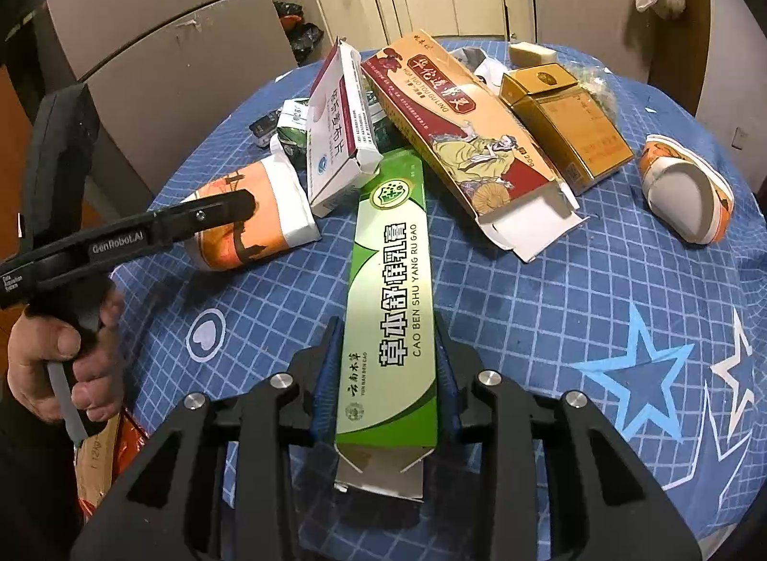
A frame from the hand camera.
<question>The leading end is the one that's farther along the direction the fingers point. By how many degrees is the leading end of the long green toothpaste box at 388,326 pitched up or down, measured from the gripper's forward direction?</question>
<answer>40 degrees up.</answer>
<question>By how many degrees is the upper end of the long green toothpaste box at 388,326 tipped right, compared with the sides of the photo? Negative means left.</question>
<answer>2</answer>
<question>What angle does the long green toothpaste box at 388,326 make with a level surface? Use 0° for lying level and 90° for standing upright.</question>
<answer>0 degrees.</answer>
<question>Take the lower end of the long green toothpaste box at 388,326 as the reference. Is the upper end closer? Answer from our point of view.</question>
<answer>Nope.</answer>
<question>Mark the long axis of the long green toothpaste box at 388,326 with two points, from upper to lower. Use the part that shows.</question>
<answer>395,148 and 381,500</answer>
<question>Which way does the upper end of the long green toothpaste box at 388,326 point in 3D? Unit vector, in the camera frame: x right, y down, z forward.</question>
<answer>(0.05, -0.86, 0.50)</answer>
